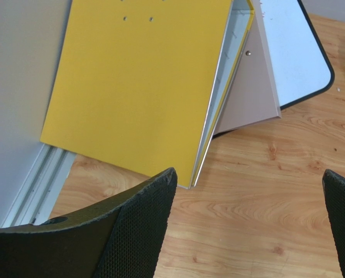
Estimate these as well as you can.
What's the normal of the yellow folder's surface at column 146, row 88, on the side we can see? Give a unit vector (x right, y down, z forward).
(-0.59, -0.10, -0.80)
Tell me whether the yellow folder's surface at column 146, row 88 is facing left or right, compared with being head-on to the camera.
Left
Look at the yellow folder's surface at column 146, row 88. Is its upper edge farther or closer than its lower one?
Farther
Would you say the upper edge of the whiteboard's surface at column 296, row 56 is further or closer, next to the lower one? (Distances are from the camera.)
Further
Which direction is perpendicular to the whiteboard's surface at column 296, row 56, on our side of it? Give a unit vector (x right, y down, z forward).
(-0.56, -0.12, -0.82)
